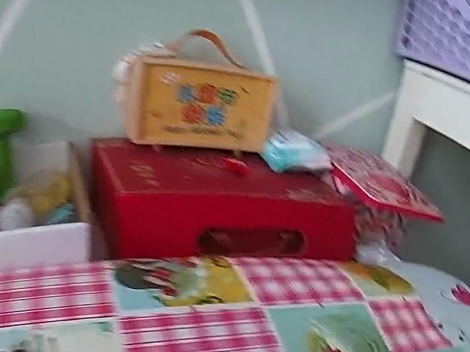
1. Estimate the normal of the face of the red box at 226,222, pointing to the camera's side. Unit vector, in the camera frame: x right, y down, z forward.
(0.44, 0.01, -0.90)
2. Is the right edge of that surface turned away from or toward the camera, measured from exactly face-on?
Away from the camera.
